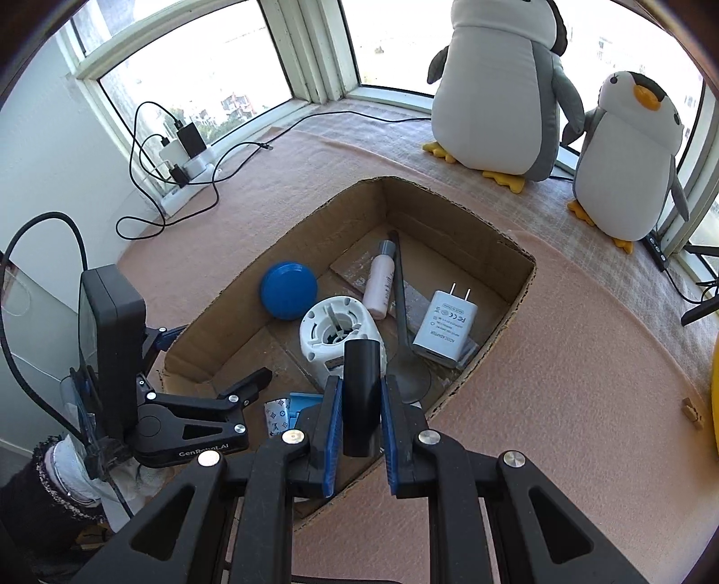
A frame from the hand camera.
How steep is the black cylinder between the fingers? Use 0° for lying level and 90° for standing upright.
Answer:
7 degrees.
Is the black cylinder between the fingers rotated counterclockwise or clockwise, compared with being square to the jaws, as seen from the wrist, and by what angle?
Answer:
Clockwise by 1 degree.
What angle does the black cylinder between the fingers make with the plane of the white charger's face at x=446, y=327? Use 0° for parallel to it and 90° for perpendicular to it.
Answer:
5 degrees.
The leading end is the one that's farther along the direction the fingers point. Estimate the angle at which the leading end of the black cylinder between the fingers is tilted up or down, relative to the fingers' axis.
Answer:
Up by 55 degrees.
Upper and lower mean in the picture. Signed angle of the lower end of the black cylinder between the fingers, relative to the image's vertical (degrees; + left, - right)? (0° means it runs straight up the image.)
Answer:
1
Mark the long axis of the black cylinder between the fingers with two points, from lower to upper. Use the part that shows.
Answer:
x=360, y=457 and x=362, y=339
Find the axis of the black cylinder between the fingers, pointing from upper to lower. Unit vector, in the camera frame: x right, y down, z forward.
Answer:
x=-0.02, y=0.91, z=-0.41
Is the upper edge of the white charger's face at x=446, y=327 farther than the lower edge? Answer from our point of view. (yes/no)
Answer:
Yes.
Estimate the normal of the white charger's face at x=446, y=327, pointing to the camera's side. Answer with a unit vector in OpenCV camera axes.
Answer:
x=-0.18, y=-0.47, z=-0.86
